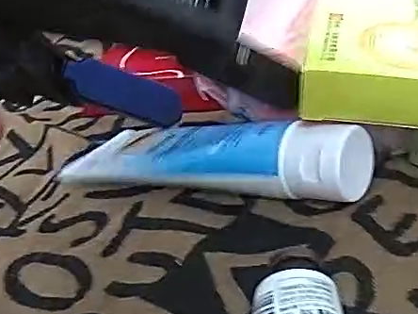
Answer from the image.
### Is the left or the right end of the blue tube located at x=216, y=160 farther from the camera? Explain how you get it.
Ends: right x=375, y=167; left x=58, y=160
Axis, left to right (right, down, forward): x=0.78, y=0.02, z=-0.63
Result: the left end

